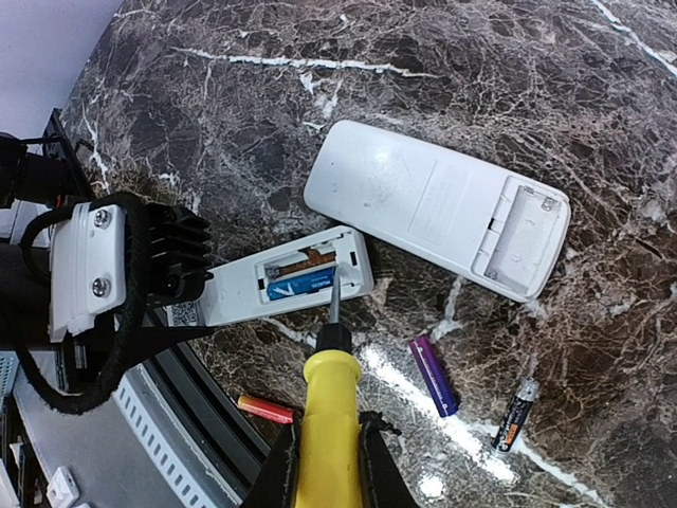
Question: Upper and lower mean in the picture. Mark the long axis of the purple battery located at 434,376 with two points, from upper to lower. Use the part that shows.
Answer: 416,337 and 451,415

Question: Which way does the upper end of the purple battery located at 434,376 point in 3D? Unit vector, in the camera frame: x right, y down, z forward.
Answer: [-0.40, -0.87, 0.28]

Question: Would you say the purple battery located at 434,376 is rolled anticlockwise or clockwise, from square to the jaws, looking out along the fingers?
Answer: Anticlockwise.

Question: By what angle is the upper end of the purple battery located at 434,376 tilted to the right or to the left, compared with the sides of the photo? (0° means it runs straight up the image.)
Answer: Left by 24°.

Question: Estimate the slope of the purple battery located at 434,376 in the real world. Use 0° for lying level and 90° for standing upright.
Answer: 0°.

